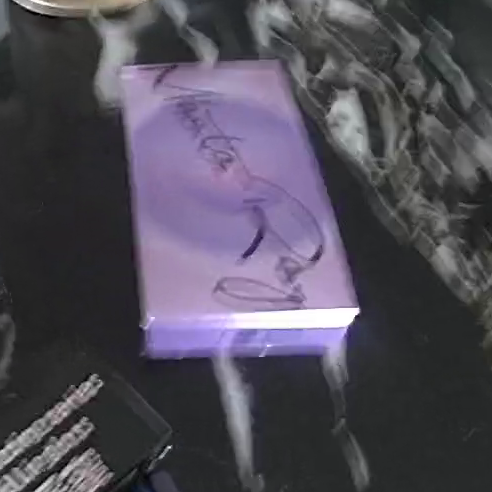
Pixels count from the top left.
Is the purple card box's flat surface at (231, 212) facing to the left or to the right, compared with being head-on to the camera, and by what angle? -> 9 deg right.
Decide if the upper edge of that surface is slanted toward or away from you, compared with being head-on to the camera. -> Away.
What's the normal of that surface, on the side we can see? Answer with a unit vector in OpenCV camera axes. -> [0.15, -0.59, -0.80]
